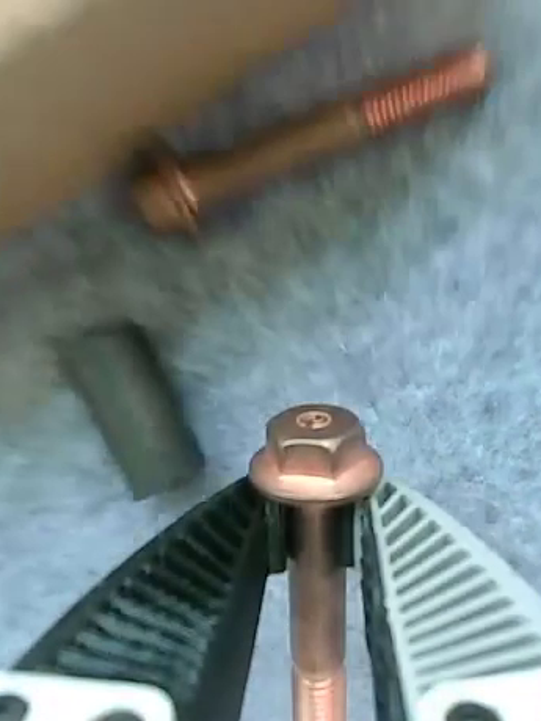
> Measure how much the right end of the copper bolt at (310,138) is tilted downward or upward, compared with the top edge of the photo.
23 deg up
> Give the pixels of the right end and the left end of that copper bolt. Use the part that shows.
(490,61) and (140,210)
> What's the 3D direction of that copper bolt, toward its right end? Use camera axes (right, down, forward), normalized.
x=0.92, y=-0.39, z=-0.08
